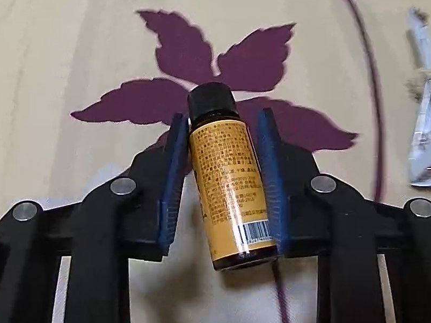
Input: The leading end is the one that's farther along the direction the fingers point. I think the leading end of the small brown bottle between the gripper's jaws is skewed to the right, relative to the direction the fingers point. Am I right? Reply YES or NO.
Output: NO
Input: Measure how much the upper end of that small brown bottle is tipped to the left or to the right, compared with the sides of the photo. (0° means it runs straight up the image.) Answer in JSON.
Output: {"direction": "left", "degrees": 11}
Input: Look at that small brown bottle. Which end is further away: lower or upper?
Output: Upper.
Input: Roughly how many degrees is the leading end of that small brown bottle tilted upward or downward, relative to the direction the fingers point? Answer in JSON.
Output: {"direction": "up", "degrees": 22}
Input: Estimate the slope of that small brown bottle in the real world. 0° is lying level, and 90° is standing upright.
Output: 9 degrees.
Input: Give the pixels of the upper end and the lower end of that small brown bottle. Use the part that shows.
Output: (209,83) and (245,266)
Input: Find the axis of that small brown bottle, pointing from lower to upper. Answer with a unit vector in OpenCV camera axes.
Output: [-0.14, -0.84, 0.52]
